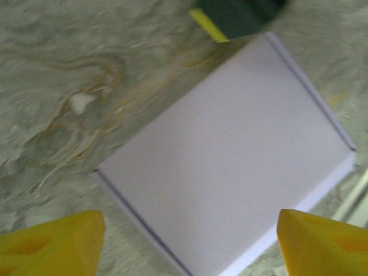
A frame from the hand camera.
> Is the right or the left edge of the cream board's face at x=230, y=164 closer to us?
The left edge
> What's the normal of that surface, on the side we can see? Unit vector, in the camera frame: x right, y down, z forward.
(0.10, 0.01, -0.99)
